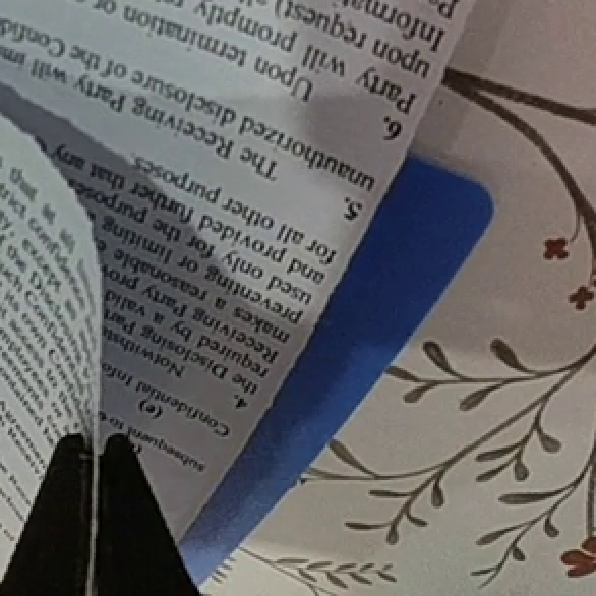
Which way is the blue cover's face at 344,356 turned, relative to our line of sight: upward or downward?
Downward
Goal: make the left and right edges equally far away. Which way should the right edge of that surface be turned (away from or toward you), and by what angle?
Turn it 5° away from me
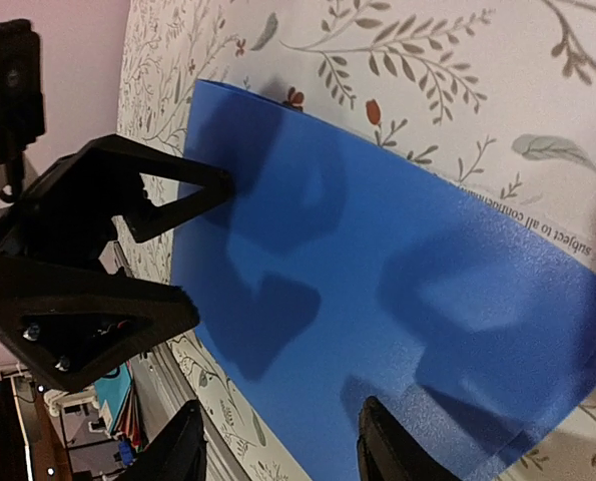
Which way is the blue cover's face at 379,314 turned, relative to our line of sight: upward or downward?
Downward
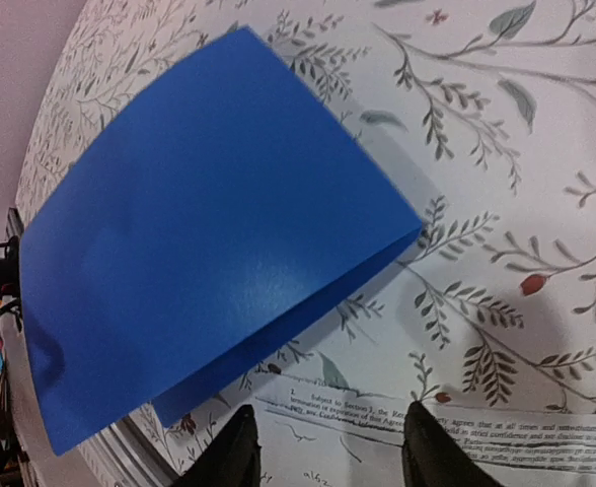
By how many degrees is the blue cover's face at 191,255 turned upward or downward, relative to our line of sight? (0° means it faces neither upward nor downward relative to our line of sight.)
17° upward
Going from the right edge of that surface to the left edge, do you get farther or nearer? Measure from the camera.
Farther
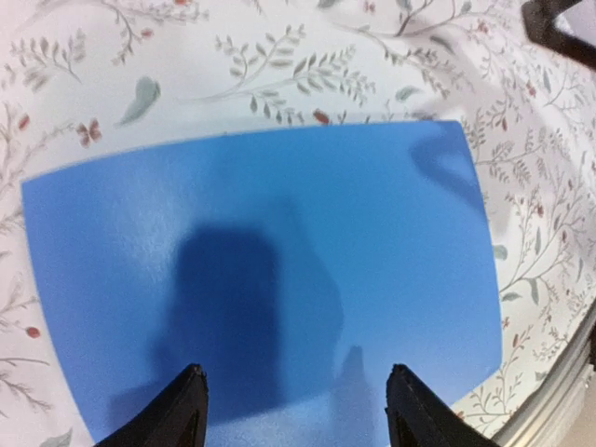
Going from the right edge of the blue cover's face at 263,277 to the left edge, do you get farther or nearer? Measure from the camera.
Nearer
